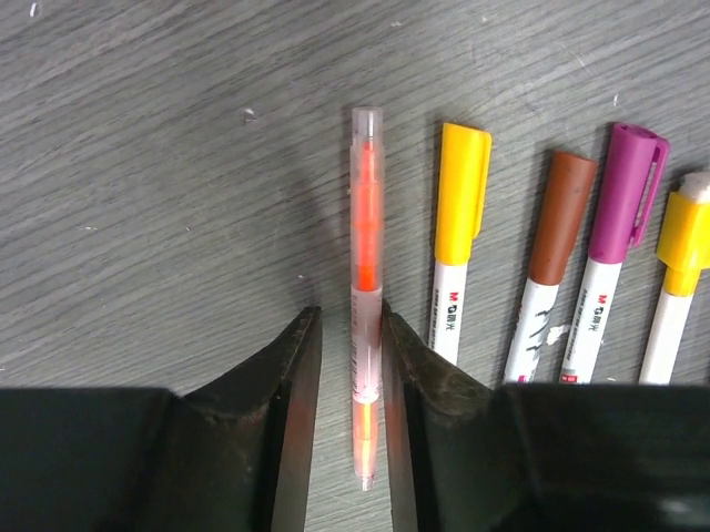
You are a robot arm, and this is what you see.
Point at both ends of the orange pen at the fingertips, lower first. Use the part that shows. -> 365,489 and 368,107
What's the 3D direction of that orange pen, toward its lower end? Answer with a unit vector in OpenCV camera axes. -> [0.01, 0.89, 0.46]
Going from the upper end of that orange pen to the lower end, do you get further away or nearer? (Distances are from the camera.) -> further away
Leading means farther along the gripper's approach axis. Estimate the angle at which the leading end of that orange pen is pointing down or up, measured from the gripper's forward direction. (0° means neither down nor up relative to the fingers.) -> 67° up
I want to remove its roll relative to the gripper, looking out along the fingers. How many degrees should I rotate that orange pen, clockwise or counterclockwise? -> turn it 1° clockwise
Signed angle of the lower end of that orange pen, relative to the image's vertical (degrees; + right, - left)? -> 0
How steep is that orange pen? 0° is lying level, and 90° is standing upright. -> 1°
